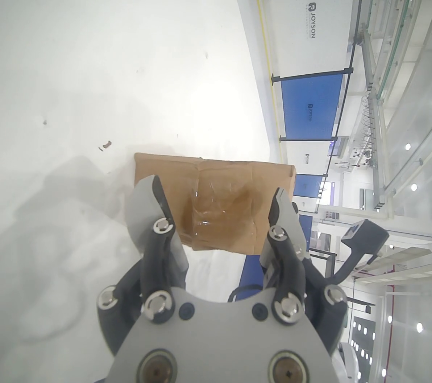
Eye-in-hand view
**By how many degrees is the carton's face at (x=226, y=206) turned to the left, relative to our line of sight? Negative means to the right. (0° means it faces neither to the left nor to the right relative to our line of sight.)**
3

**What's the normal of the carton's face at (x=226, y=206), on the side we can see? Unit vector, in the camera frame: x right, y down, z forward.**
[-0.11, 0.04, -0.99]

